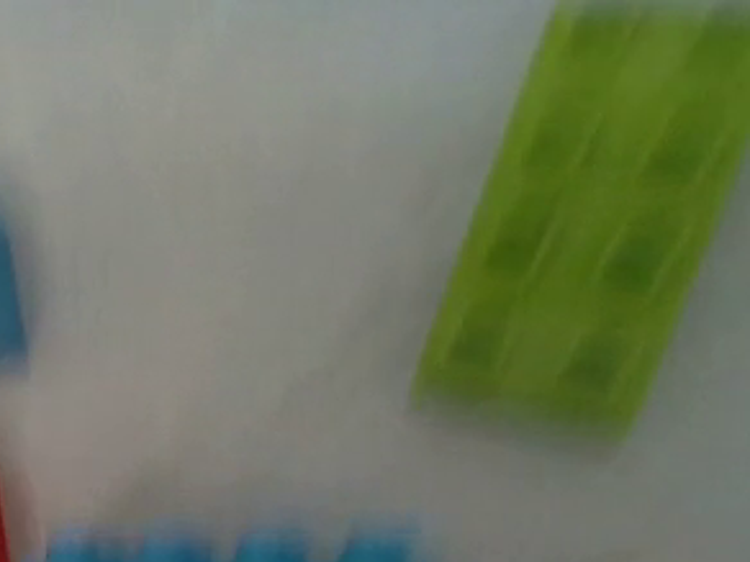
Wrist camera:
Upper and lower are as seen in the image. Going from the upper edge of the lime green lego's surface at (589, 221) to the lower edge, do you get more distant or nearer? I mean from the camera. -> Nearer
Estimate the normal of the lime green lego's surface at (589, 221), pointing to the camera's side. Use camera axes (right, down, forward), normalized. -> [-0.10, -0.30, -0.95]
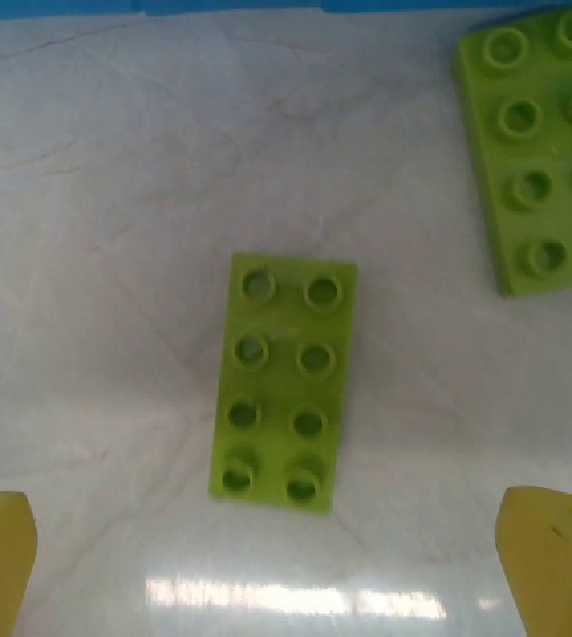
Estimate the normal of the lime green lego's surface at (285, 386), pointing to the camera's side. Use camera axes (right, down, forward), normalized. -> [-0.09, 0.04, -1.00]
